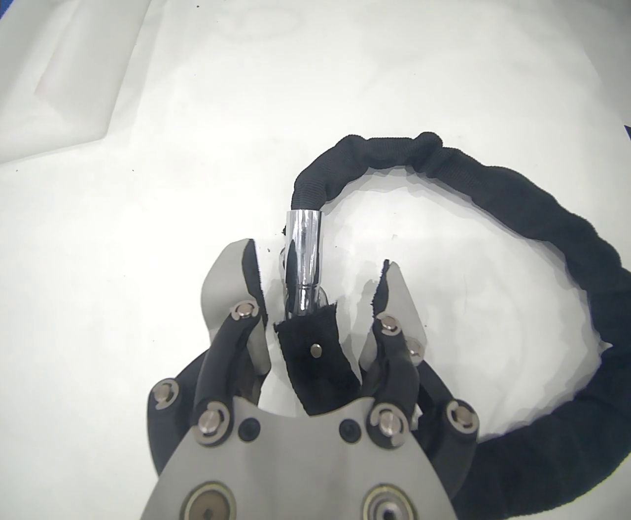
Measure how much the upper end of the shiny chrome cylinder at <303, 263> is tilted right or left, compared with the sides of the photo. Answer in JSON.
{"direction": "none", "degrees": 0}
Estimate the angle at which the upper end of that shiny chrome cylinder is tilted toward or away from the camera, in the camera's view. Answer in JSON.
{"direction": "away", "degrees": 10}
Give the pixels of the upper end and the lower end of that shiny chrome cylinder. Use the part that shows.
<303, 210> and <302, 317>
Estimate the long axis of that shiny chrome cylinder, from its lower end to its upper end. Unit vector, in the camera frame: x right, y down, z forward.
x=0.00, y=-0.98, z=0.19
